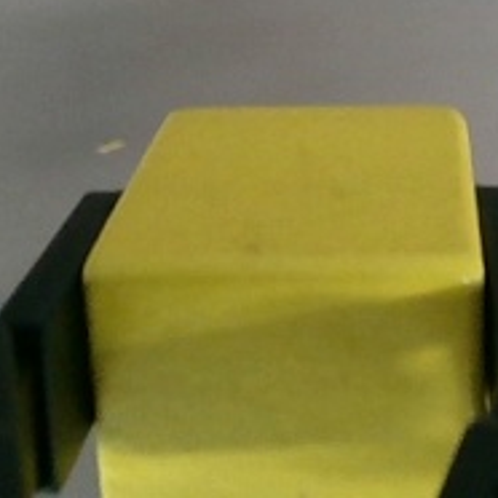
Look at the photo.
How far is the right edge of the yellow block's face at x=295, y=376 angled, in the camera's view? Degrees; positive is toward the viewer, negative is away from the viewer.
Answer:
8
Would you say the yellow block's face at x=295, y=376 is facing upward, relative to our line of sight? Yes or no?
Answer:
no
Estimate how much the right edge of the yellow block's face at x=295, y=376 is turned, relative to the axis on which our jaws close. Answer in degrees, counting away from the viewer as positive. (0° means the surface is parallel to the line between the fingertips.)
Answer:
-4
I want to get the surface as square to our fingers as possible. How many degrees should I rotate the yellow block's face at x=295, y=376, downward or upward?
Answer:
turn it upward by 3 deg
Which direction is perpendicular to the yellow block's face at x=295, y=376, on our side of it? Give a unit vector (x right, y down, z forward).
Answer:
(-0.15, 0.51, -0.85)
